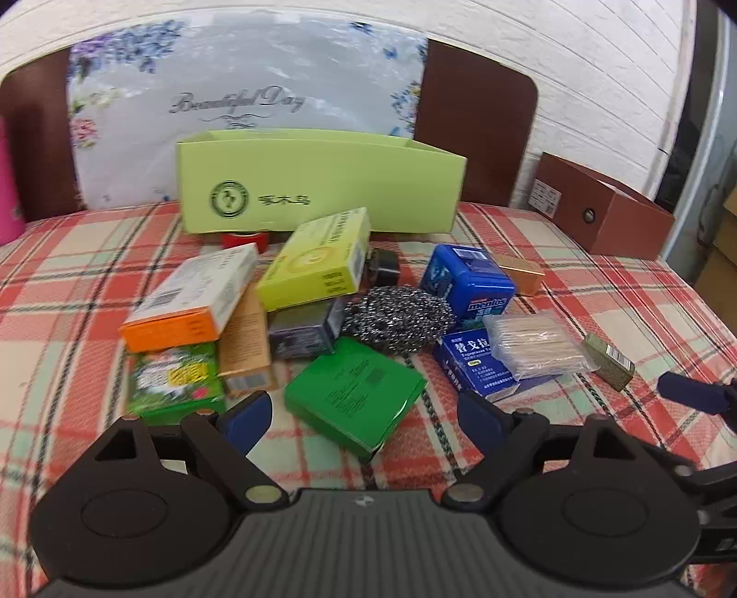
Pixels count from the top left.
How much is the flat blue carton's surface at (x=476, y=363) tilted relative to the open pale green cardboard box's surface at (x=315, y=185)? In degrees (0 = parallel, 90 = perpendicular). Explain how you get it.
Normal (right, down, forward): [0.16, -0.78, -0.61]
Other normal: [0.26, 0.56, -0.79]
Result: 85°

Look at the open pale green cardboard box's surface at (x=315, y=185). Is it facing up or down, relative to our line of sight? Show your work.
Normal (right, down, forward): [0.26, 0.56, -0.79]
Result: down

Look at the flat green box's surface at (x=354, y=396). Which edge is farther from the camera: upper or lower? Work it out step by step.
Normal (right, down, forward): [0.12, -0.77, -0.63]
Result: the upper edge

